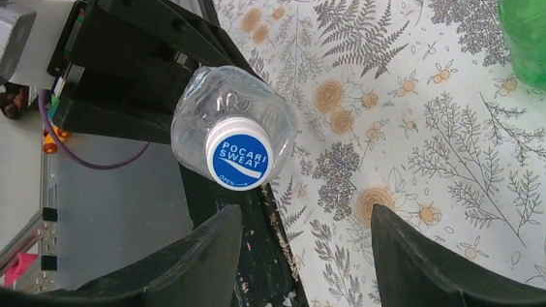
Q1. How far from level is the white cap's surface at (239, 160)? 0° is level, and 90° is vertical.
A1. 58°.

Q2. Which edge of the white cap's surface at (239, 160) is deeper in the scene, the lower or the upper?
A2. Lower.

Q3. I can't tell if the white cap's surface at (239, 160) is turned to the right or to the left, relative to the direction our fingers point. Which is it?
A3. Right.

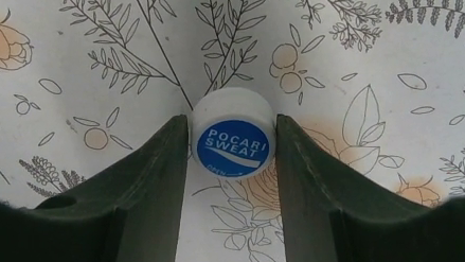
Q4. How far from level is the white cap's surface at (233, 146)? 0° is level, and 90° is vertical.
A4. 4°.

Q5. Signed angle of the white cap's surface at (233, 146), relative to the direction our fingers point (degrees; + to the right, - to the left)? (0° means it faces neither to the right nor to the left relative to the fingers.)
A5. 6

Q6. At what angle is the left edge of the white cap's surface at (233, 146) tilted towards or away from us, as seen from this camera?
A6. Towards by 5°.

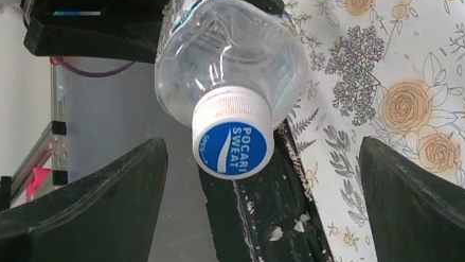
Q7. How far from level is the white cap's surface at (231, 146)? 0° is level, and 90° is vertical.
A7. 64°.

